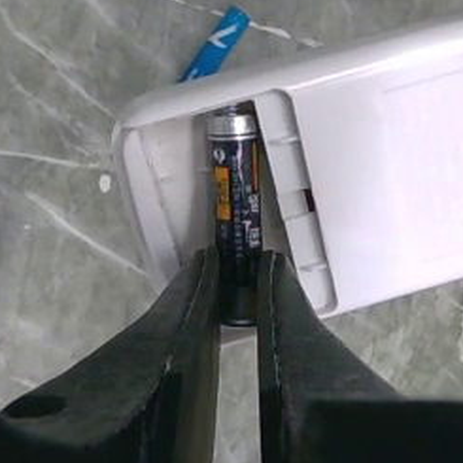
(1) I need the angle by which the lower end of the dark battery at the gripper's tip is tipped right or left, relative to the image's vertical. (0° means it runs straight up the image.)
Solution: right by 3 deg
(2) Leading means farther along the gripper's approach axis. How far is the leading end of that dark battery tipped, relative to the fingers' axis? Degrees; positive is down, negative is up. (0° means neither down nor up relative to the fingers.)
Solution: -56
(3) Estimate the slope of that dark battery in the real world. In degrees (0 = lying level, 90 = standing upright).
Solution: 8 deg
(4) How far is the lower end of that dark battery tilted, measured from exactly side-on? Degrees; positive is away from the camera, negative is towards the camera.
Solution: 19
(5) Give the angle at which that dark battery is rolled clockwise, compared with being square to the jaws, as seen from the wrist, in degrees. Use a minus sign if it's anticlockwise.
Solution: -3
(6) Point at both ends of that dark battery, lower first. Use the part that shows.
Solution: (x=242, y=326) and (x=231, y=110)
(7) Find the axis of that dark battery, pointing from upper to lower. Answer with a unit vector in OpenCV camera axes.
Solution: [0.05, 0.94, 0.34]
